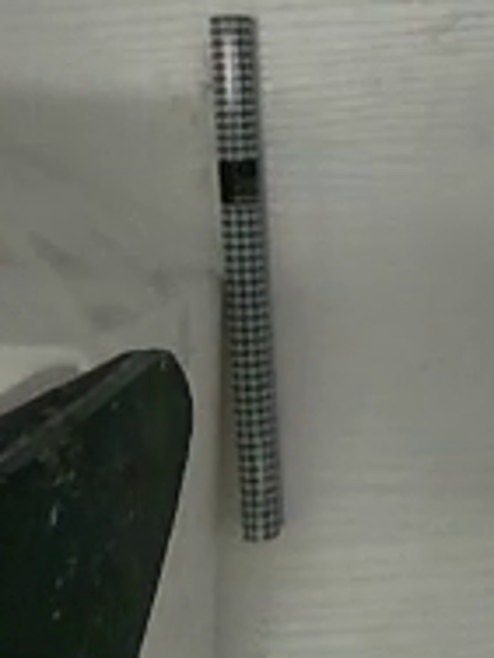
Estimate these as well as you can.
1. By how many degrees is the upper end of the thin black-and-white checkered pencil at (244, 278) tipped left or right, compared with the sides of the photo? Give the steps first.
Ends: upper (231, 15); lower (258, 544)
Result: Left by 3 degrees
